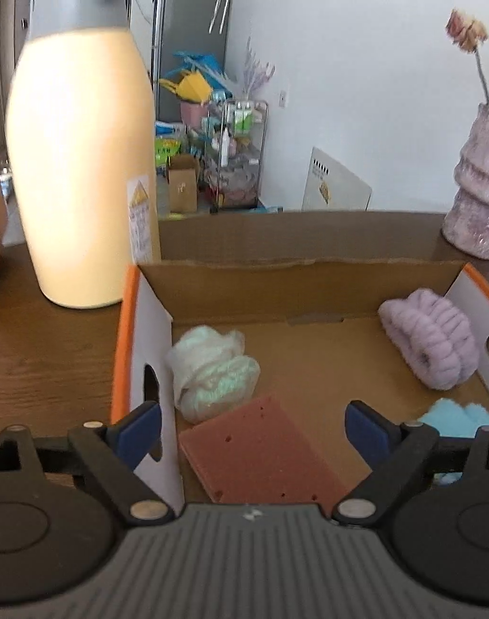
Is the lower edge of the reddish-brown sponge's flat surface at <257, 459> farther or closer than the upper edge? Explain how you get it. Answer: Normal (right, down, forward): [0.07, -0.72, -0.69]
Result: closer
